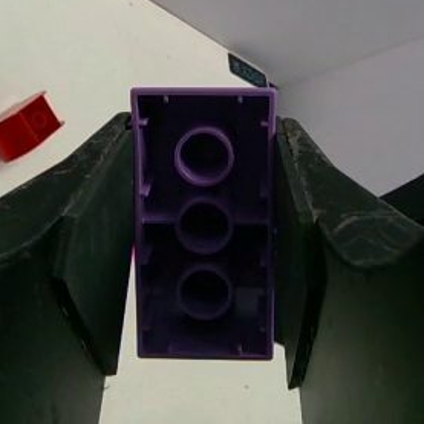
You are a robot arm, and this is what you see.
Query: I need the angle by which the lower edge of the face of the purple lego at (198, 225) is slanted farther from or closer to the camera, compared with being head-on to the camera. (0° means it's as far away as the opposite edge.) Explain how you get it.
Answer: Normal (right, down, forward): (-0.05, 0.26, -0.96)
Result: 16° farther.
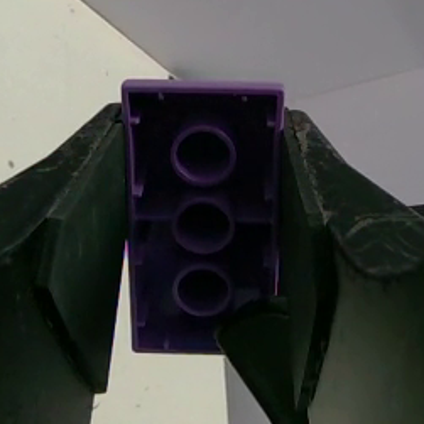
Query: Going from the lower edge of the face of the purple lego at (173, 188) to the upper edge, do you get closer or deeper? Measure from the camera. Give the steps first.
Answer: Normal (right, down, forward): (-0.10, 0.40, -0.91)
Result: Closer.
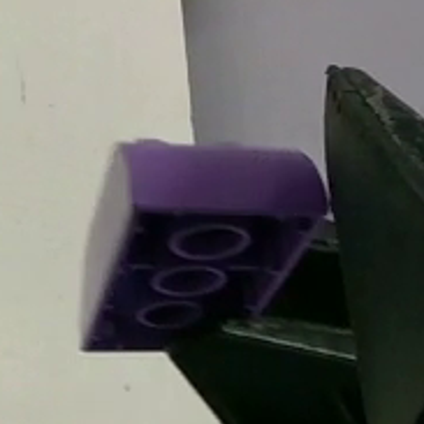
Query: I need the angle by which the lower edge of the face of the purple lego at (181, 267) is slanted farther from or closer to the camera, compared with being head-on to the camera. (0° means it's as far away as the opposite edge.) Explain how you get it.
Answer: Normal (right, down, forward): (0.10, 0.87, -0.48)
Result: 64° farther.
